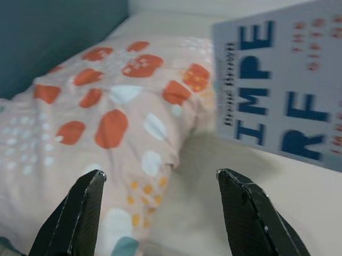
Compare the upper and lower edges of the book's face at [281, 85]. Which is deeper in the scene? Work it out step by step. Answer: Normal (right, down, forward): [-0.77, 0.23, -0.59]
Result: Lower.
